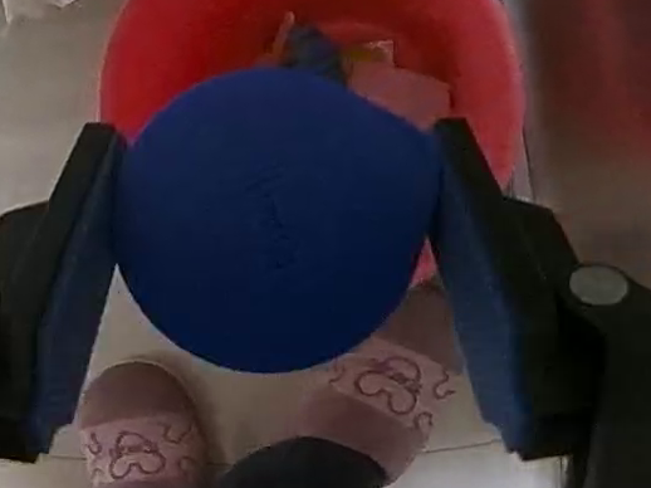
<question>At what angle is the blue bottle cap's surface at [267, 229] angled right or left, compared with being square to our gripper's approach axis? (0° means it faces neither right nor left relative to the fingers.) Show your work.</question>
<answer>Normal (right, down, forward): x=0.03, y=0.10, z=-0.99
Fingers: x=-0.07, y=-0.62, z=0.78
Result: 3° left.</answer>
